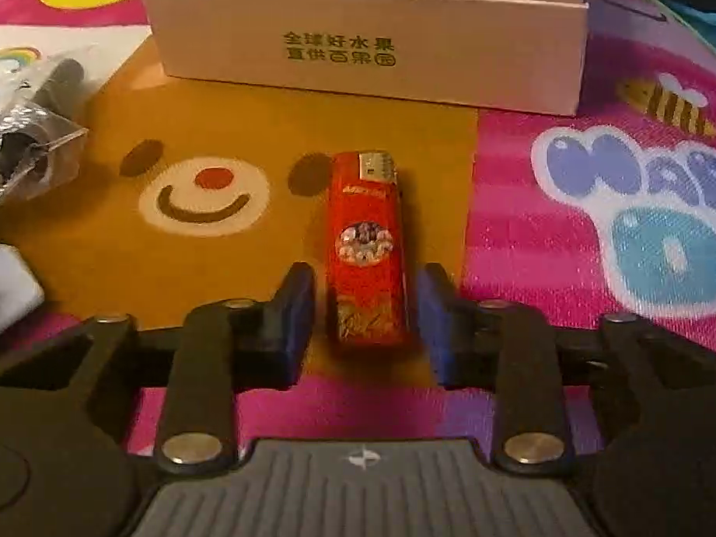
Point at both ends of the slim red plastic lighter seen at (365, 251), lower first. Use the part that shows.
(373, 351) and (358, 151)

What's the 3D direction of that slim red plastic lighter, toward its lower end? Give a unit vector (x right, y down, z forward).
[0.05, 0.81, -0.58]

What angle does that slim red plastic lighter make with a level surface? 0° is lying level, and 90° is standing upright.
4 degrees.

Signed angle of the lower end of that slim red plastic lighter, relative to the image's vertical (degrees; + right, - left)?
4

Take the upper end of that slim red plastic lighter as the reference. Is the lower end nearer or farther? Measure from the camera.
Nearer.

